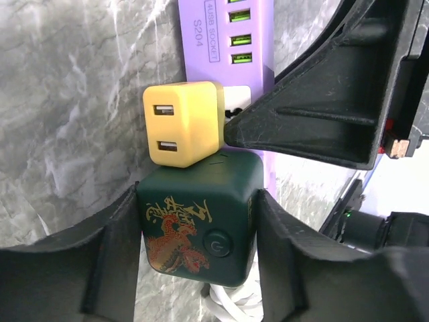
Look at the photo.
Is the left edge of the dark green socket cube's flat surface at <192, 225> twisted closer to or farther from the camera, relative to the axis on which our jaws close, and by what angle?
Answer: 16° farther.
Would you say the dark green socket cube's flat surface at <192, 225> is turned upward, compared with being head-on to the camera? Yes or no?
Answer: No.
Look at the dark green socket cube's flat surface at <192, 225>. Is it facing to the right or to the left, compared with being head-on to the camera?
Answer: Left.
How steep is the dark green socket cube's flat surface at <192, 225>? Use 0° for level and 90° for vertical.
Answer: 62°.
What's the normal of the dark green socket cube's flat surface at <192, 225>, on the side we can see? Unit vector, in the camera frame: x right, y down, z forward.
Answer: x=-0.28, y=0.27, z=-0.92
